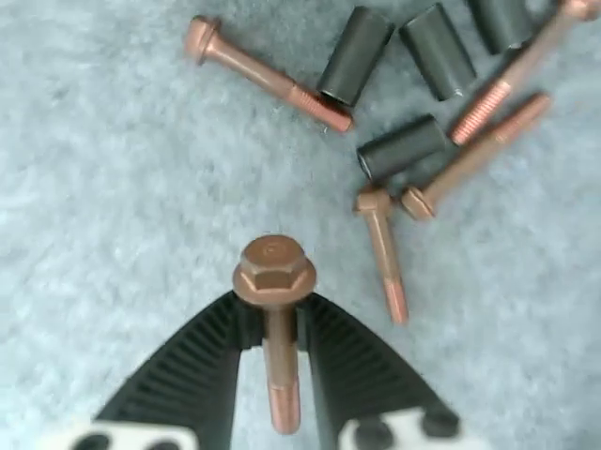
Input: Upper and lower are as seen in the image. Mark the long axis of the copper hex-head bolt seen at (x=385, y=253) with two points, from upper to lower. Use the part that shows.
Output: (x=370, y=186) and (x=401, y=323)
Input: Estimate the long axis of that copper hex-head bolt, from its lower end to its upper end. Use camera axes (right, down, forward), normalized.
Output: (-0.27, -0.86, -0.42)
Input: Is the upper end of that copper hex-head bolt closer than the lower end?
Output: Yes
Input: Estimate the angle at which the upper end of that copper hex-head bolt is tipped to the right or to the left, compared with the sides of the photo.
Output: To the left by 13°
